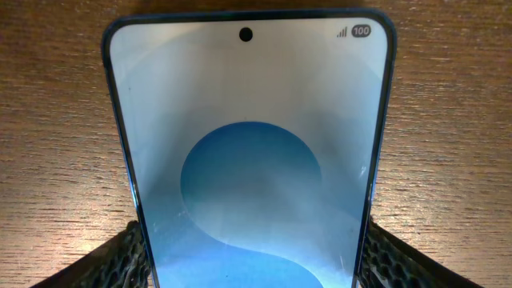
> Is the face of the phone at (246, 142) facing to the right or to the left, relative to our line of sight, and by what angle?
left by 2 deg
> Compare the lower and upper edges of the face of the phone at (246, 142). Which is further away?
lower
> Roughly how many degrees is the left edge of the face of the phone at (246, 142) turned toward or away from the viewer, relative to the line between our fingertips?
0 deg
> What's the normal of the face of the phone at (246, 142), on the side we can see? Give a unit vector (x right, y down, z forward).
x=-0.01, y=0.35, z=-0.94
